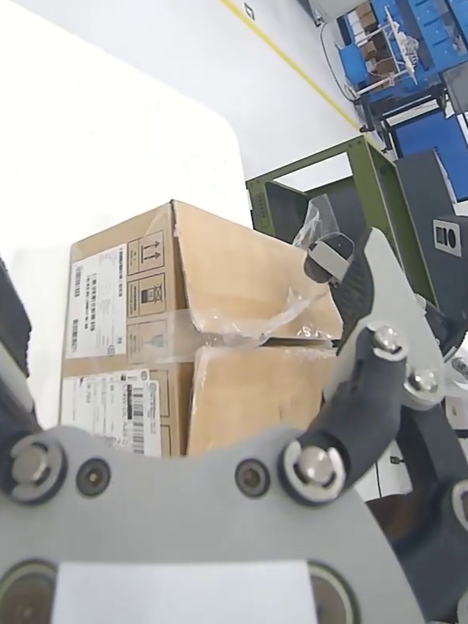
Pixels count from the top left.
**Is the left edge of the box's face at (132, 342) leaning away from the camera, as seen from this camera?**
yep

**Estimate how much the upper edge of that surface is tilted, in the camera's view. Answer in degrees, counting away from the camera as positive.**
2

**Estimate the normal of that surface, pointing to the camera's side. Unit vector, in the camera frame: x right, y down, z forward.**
(-0.57, -0.06, -0.82)

